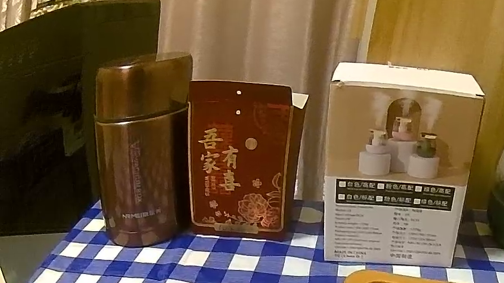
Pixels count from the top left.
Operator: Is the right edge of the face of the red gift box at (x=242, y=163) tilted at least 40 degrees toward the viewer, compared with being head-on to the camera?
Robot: no
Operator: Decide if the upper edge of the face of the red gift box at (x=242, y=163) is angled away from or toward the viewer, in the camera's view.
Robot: toward the viewer
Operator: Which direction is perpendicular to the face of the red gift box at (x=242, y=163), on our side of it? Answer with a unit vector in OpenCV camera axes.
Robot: (-0.25, 0.29, -0.93)
